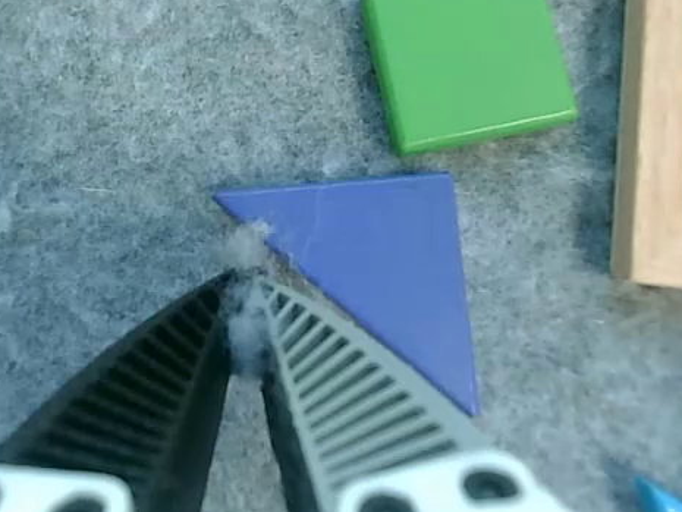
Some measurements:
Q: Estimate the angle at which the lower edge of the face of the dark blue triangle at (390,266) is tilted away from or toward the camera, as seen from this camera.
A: 1 deg toward.
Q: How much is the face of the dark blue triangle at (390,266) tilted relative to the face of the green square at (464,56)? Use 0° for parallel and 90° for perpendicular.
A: 2 deg.
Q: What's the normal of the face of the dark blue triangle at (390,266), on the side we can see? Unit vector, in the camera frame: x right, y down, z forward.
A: x=0.03, y=-0.03, z=-1.00
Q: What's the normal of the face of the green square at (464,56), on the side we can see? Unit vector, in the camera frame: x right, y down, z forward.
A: x=0.06, y=-0.02, z=-1.00
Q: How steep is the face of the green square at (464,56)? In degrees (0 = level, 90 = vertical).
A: 3 deg.
